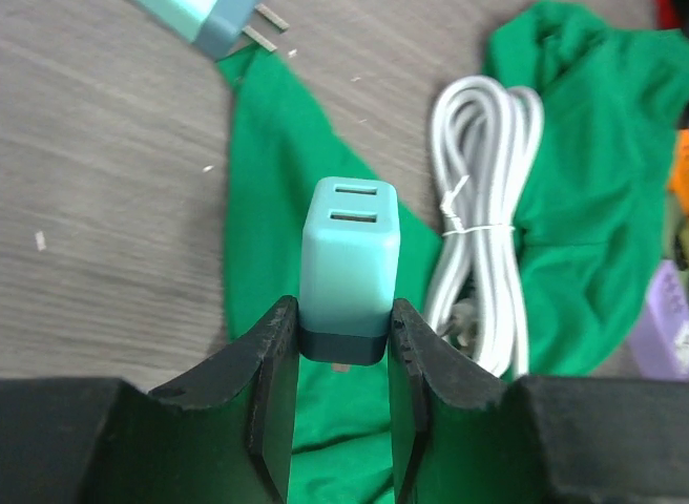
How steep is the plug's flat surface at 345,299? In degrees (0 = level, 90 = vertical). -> 46°
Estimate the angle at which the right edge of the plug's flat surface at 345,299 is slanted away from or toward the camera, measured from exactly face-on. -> toward by 4°
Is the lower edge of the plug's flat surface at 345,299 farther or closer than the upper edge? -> farther
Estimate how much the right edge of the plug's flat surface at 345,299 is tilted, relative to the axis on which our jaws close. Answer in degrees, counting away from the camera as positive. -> -3
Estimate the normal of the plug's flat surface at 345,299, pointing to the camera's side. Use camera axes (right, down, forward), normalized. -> x=-0.05, y=0.51, z=-0.86
